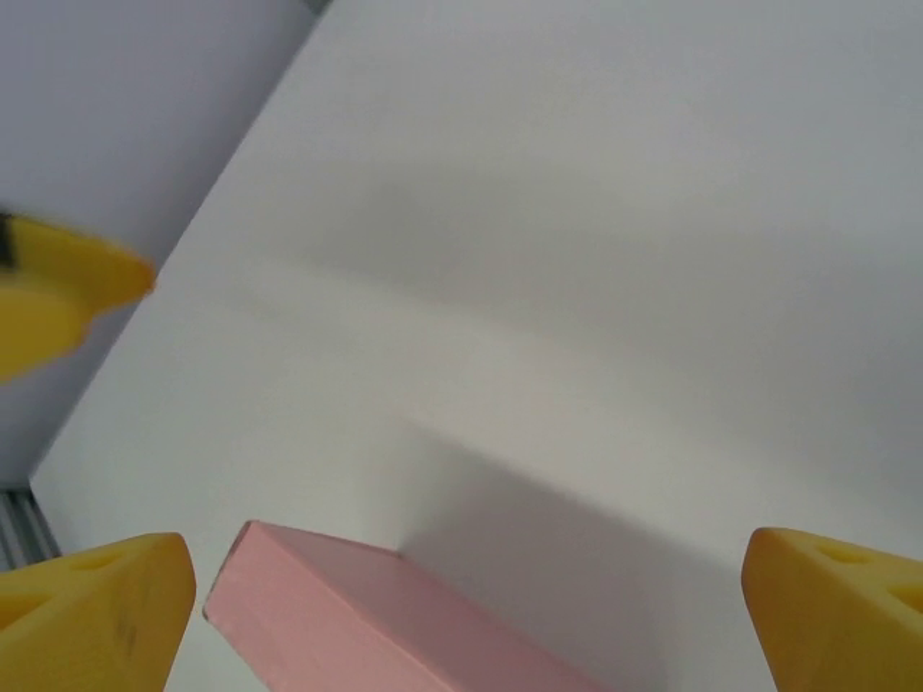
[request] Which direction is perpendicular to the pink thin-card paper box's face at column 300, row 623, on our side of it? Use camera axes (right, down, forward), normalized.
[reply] [-0.52, -0.43, -0.74]
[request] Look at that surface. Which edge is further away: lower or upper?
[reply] The upper edge
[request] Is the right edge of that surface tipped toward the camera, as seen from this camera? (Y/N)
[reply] Y
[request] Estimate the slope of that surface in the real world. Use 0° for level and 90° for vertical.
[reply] 2 degrees
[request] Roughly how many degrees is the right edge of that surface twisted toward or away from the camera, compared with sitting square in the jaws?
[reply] 30 degrees toward the camera
